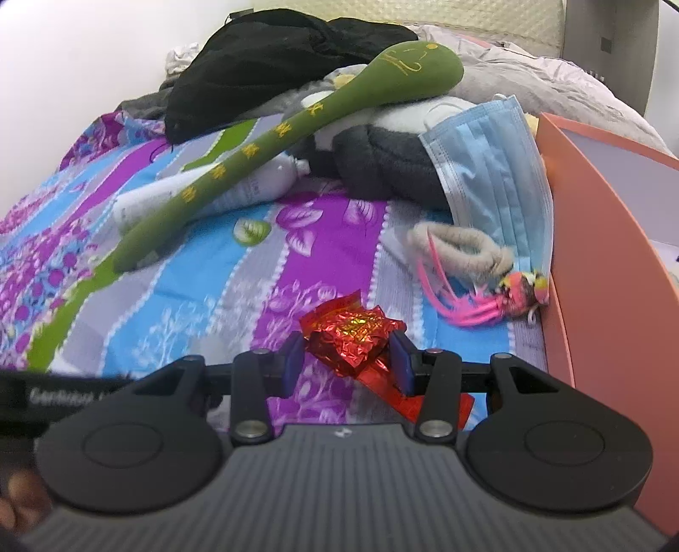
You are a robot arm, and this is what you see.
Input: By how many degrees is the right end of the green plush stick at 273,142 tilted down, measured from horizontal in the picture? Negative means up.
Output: -32
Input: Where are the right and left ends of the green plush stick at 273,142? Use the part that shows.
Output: 455,51 and 112,268
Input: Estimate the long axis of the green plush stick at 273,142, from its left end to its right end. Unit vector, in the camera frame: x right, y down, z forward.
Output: [0.84, -0.55, -0.01]
